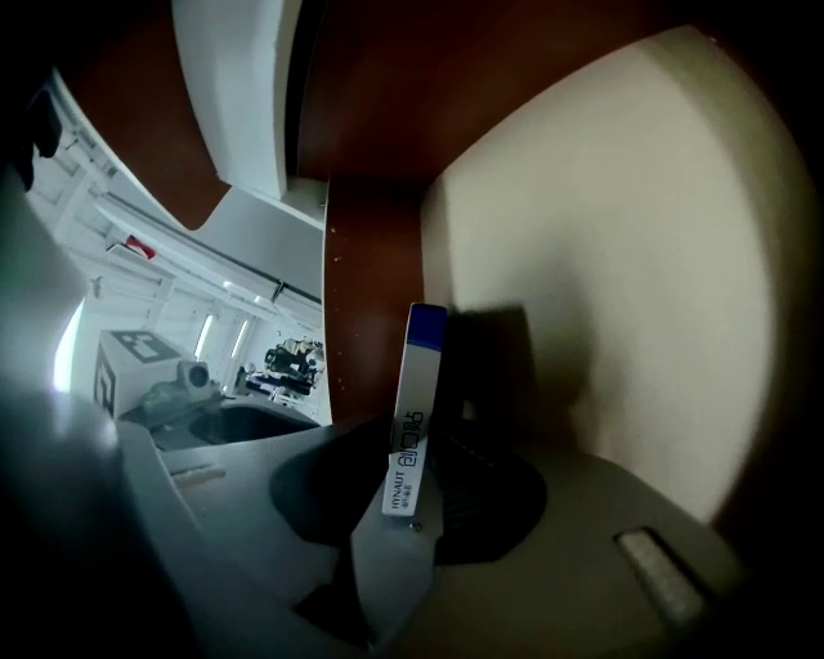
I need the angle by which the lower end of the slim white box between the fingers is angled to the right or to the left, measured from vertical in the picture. Left by 9°.
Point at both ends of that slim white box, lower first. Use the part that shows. column 396, row 517 and column 429, row 305
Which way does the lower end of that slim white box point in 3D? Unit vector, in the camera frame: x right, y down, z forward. (-0.15, 0.99, -0.09)
